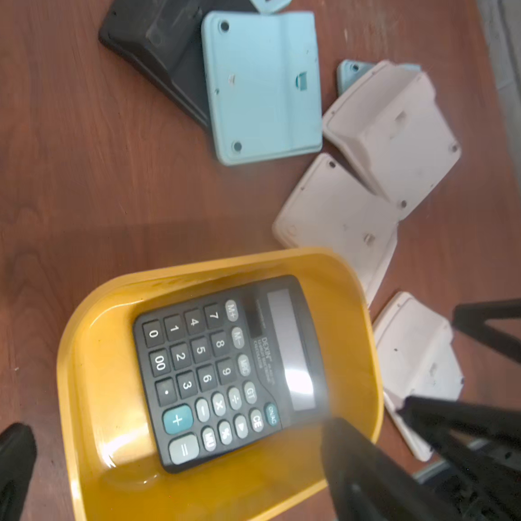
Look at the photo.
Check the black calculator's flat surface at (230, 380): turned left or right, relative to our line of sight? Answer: Right
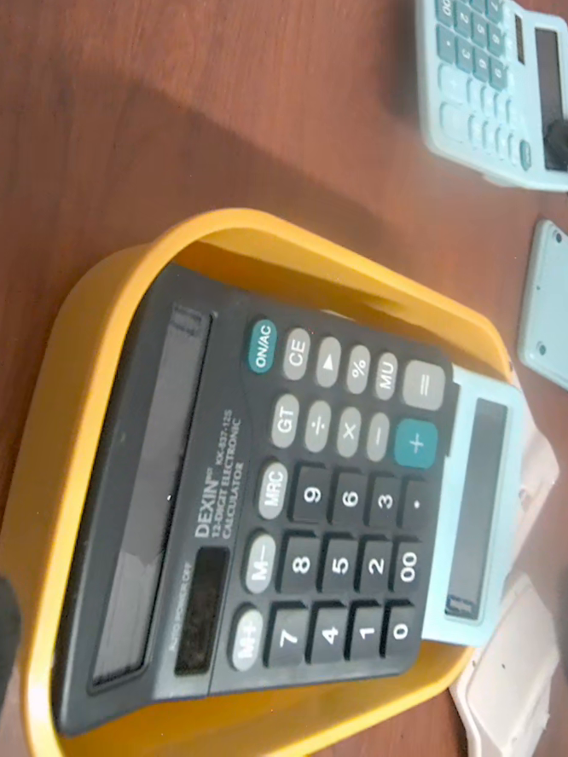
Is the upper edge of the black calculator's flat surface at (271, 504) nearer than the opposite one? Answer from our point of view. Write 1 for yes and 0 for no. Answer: 1
